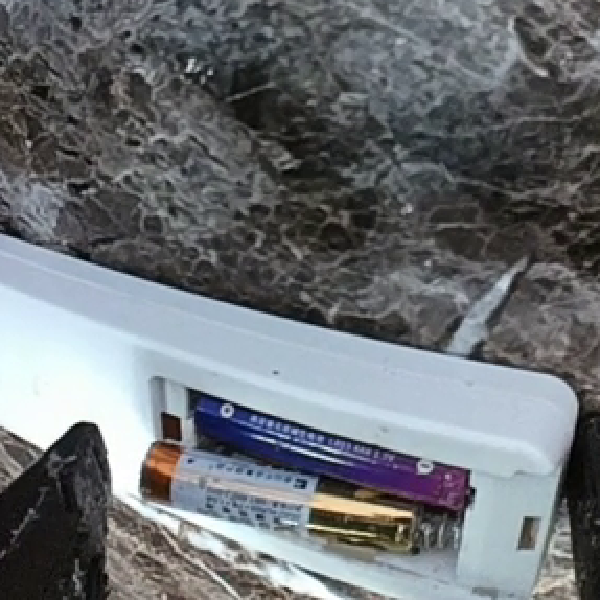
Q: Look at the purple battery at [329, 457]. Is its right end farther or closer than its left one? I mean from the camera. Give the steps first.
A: Ends: right [469, 492]; left [192, 413]
Axis, left to right (right, down, forward): (0.90, 0.20, -0.39)
Result: Closer
